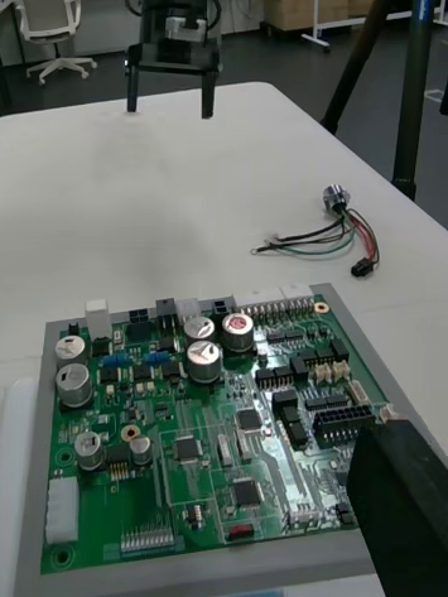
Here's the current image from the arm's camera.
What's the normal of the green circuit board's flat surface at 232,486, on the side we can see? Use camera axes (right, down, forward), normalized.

[-0.02, -0.75, -0.66]

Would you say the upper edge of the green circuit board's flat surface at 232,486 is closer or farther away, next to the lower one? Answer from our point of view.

farther away

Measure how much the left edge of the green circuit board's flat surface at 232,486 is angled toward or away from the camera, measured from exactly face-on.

0°

